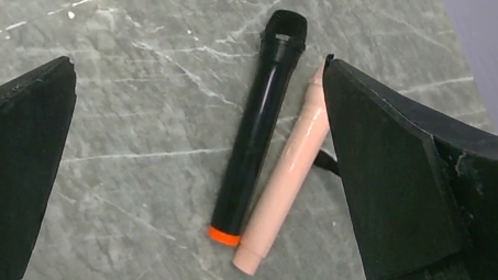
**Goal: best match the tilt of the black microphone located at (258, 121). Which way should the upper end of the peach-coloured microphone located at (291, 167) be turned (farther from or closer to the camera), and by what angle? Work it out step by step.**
Ends: upper (334, 72); lower (244, 271)
Axis, lower to upper (right, down, forward): (0.45, -0.89, 0.00)
Other ends: upper (293, 12); lower (220, 242)
Other axis, lower to upper: (0.32, -0.94, -0.08)
Result: turn it closer to the camera by 6 deg

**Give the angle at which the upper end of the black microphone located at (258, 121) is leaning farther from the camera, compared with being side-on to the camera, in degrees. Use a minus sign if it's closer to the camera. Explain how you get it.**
Ends: upper (293, 12); lower (220, 242)
Axis, lower to upper (right, down, forward): (0.32, -0.94, -0.08)
Result: -2

